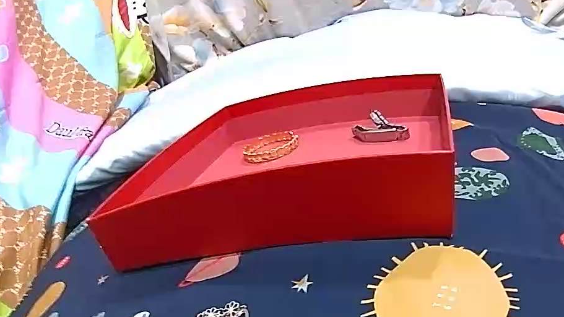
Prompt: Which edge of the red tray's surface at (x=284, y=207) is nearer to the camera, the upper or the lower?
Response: upper

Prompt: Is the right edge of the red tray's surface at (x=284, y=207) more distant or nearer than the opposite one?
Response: nearer

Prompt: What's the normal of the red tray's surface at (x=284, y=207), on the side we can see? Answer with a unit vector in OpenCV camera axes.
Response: x=-0.29, y=0.43, z=-0.86

